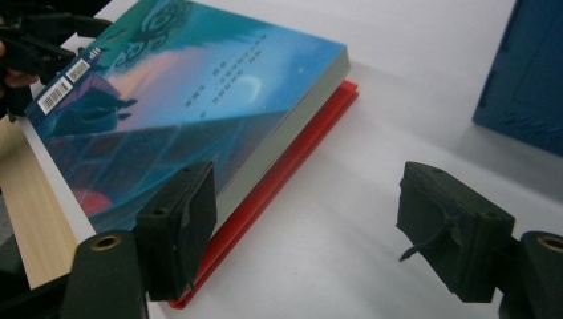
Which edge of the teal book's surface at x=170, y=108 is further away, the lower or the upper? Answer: the upper edge
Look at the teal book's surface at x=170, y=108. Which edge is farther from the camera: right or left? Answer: the left edge
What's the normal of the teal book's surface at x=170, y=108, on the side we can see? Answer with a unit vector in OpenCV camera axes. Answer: (-0.34, -0.44, -0.83)
